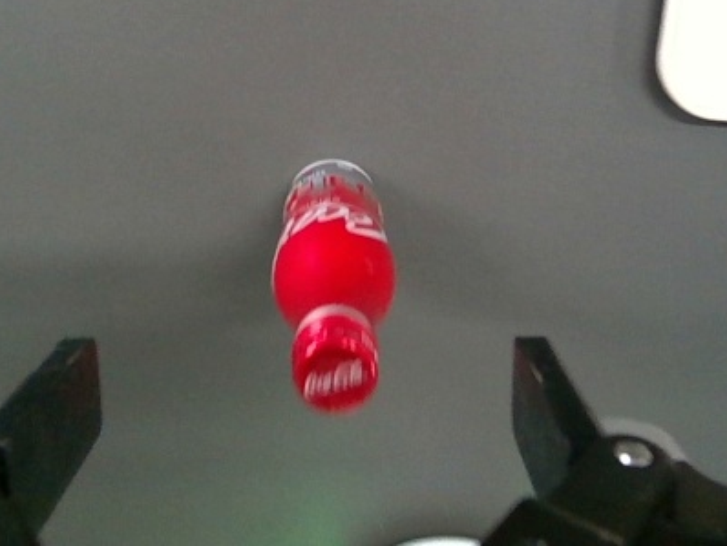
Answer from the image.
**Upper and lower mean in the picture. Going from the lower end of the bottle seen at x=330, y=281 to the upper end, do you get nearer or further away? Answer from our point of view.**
Further away.

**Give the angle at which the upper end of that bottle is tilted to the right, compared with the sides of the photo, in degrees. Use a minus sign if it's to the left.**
-7

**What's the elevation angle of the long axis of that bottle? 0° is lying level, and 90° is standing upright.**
80°.

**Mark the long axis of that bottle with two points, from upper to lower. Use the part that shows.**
x=316, y=160 and x=345, y=411

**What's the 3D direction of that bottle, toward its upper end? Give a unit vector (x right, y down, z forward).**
x=-0.11, y=-0.53, z=0.84

